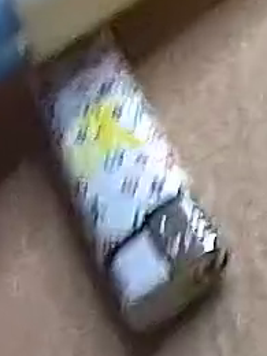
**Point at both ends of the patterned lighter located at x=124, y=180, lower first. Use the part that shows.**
x=183, y=311 and x=75, y=46

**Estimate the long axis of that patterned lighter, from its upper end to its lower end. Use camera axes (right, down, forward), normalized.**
(0.31, 0.64, -0.71)

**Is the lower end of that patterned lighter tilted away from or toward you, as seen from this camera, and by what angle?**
47 degrees toward.

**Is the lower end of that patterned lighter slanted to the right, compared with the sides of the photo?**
Yep.

